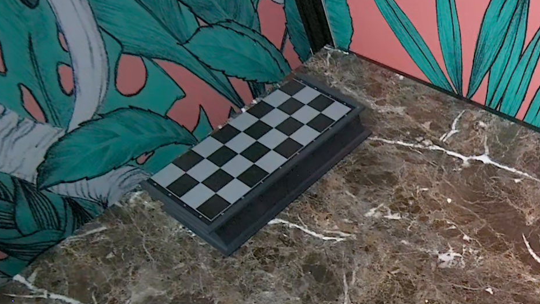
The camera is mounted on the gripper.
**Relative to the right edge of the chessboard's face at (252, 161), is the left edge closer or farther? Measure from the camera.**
Farther

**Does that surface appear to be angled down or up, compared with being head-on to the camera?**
Up

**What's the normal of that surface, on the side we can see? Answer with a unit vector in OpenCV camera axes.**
x=-0.34, y=-0.74, z=-0.58

